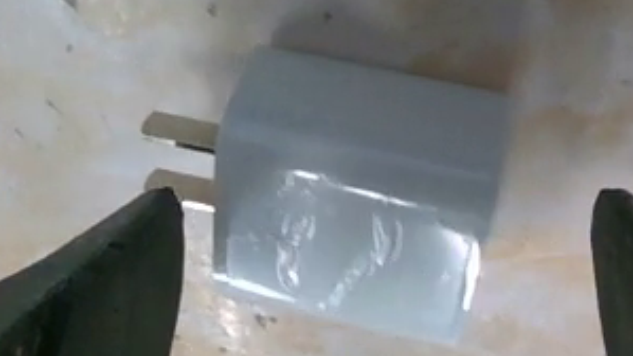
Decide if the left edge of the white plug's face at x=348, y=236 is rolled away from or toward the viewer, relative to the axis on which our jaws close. away
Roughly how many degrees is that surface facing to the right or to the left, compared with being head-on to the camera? 16 degrees left
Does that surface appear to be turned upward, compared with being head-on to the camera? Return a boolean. false
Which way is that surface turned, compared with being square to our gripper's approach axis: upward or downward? up
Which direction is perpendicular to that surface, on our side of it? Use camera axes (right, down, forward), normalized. x=-0.25, y=0.57, z=-0.78
